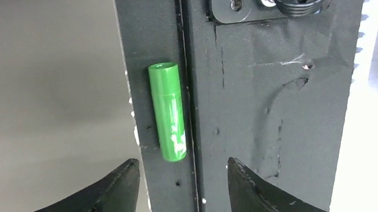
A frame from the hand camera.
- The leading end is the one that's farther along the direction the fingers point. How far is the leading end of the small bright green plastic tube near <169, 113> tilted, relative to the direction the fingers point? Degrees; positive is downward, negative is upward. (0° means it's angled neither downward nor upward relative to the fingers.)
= -67
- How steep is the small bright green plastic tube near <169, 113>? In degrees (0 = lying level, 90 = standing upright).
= 1°
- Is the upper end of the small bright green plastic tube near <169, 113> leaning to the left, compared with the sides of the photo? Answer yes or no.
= yes
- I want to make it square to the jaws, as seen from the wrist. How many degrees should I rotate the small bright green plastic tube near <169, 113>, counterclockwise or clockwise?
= turn it 7° CW
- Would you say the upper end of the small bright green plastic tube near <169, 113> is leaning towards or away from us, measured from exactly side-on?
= towards
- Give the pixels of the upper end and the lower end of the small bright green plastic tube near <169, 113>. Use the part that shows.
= <161, 62> and <176, 162>
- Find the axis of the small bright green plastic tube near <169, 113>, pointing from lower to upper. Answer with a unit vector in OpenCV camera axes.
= x=-0.11, y=-0.92, z=-0.37
